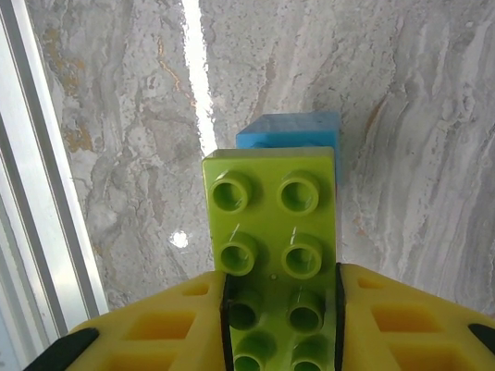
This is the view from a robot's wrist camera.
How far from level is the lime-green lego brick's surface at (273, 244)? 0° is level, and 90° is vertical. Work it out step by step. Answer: Normal (right, down, forward): [-0.21, 0.32, -0.92]
Up: [-0.25, 0.35, -0.90]
Result: 3°
